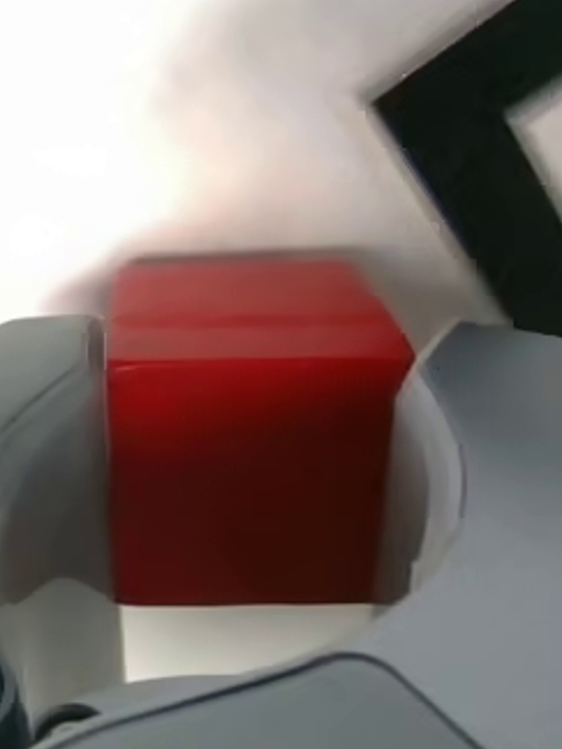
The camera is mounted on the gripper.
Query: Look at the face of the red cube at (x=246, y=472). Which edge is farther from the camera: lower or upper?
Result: Lower.
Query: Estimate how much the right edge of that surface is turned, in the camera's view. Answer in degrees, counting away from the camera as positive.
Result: 6
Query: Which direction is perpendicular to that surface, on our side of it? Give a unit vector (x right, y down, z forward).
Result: [0.13, 0.40, -0.91]
